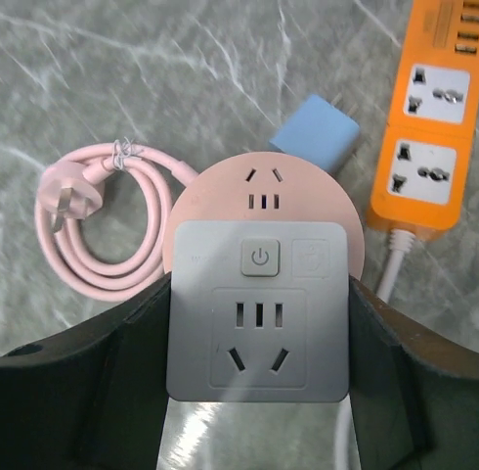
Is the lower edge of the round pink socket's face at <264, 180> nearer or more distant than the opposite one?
nearer
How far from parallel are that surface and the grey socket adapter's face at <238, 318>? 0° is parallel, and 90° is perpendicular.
9°
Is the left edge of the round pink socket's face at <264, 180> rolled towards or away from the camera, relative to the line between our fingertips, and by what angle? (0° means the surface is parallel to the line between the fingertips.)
away by 4°
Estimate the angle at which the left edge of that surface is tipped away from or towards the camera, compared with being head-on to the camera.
away by 8°
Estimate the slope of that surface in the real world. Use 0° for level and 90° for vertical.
7°
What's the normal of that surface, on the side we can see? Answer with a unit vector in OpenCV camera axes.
x=-0.18, y=-0.33, z=-0.93
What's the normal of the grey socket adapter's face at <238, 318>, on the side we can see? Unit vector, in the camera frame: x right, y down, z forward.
x=-0.07, y=-0.23, z=-0.97
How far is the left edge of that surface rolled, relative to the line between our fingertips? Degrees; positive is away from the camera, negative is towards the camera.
-2
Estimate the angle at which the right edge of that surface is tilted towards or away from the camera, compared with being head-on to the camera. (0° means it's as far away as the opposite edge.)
towards by 4°
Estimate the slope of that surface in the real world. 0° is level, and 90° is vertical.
8°
